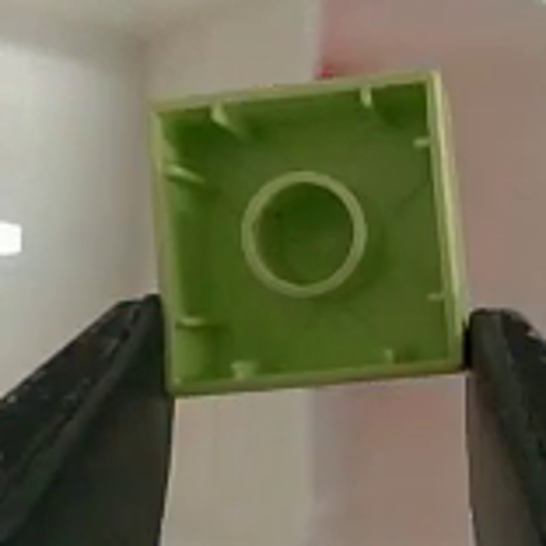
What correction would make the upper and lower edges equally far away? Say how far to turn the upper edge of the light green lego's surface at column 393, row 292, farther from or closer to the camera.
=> 0°.
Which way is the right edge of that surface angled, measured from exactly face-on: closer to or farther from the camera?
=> Closer to the camera.
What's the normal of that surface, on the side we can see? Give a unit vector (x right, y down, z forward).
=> [-0.24, -0.02, -0.97]
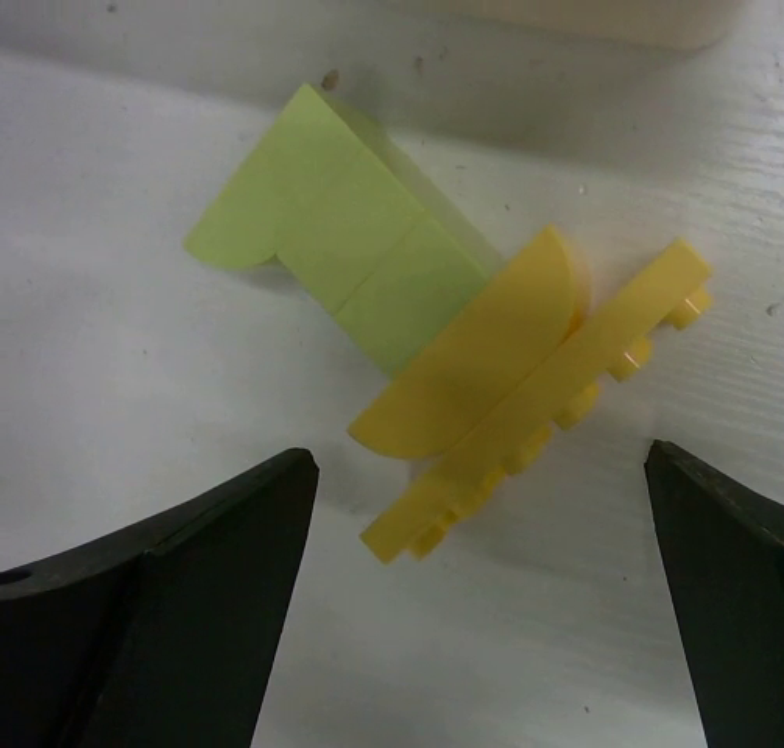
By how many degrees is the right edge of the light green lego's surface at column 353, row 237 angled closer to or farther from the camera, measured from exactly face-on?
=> 27° closer to the camera.
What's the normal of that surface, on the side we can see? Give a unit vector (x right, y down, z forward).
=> [-0.40, 0.16, -0.90]
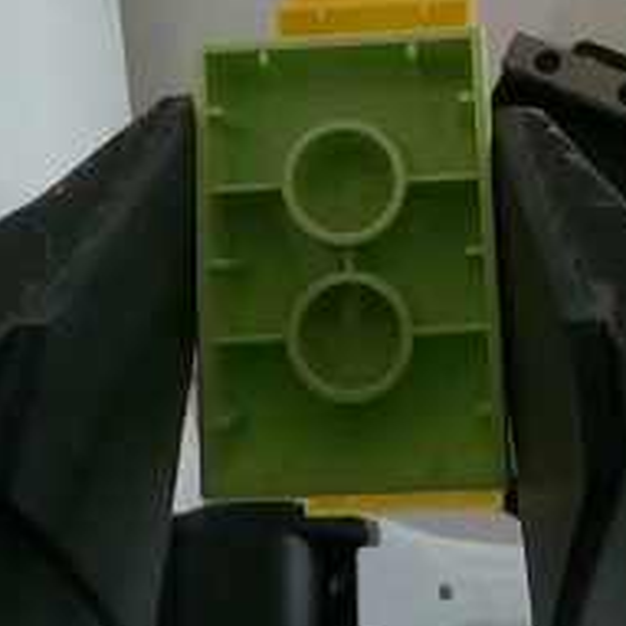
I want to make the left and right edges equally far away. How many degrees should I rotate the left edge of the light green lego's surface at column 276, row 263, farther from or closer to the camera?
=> Turn it 10° closer to the camera.
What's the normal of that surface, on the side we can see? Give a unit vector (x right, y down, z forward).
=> [-0.15, -0.08, -0.99]
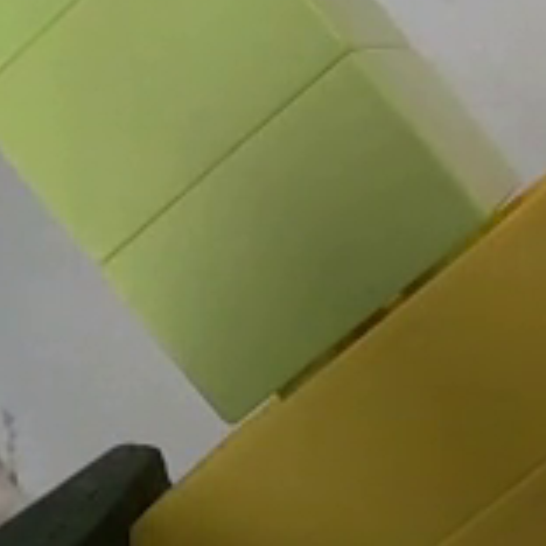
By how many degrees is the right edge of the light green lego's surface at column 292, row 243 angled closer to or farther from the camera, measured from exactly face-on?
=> 12° closer to the camera.
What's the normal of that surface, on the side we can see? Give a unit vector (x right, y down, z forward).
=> [-0.22, 0.20, -0.95]
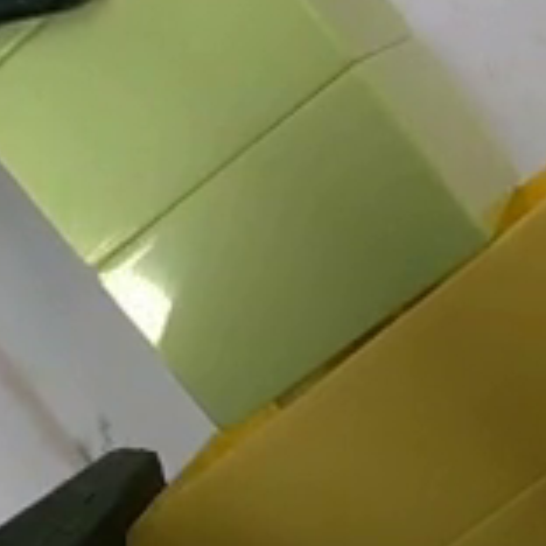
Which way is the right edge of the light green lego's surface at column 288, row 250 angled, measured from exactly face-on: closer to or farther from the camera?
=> Closer to the camera.
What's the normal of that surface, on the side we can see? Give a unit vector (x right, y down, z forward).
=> [-0.30, 0.28, -0.91]
